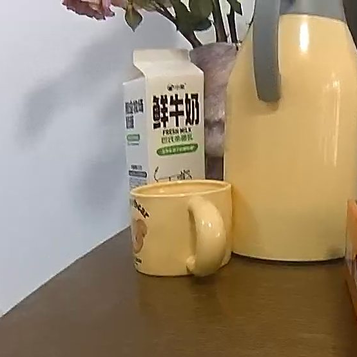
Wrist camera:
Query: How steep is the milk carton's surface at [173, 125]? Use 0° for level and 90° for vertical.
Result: 88 degrees
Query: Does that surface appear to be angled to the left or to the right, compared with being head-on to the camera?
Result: Right
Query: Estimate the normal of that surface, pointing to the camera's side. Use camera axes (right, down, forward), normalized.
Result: x=0.43, y=0.05, z=-0.90
